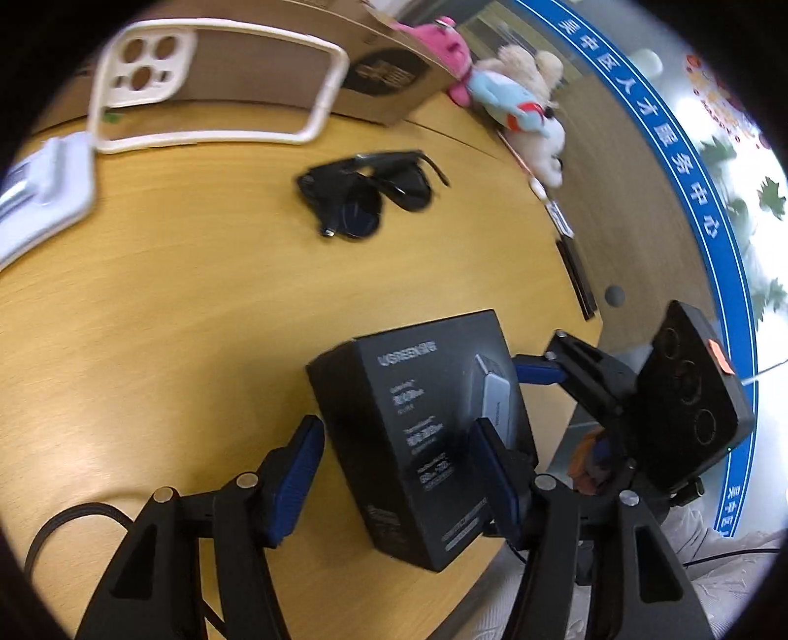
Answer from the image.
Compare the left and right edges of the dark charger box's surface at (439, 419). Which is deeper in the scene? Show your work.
Normal (right, down, forward): x=0.57, y=-0.31, z=-0.77
Result: the right edge
